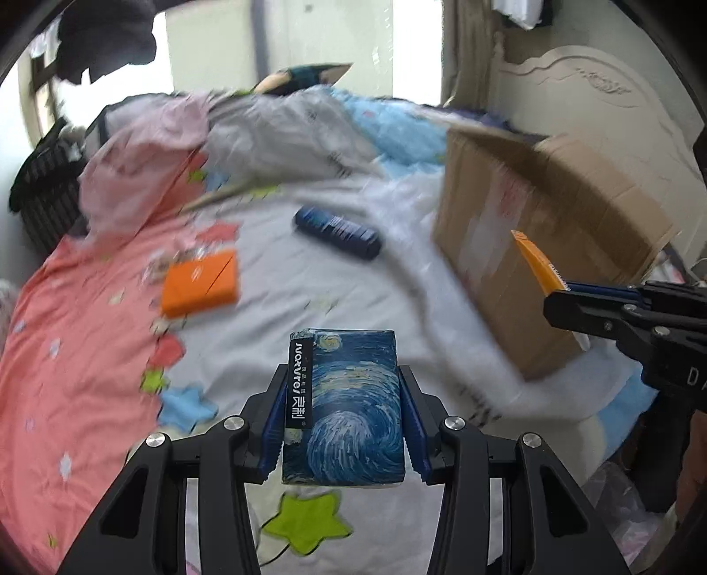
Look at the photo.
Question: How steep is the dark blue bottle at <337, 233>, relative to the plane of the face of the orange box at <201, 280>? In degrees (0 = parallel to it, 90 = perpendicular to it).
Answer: 5 degrees

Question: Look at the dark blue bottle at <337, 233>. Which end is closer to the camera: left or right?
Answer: Right

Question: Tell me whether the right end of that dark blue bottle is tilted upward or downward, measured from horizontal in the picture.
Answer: Down

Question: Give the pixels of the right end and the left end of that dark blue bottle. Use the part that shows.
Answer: <380, 251> and <294, 215>

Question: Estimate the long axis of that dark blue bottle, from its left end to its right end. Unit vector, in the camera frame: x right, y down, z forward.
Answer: (0.79, 0.43, -0.44)

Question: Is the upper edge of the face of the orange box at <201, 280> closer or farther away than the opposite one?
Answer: Farther away

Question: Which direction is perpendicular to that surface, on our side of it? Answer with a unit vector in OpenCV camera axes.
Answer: (0.02, -0.64, -0.77)

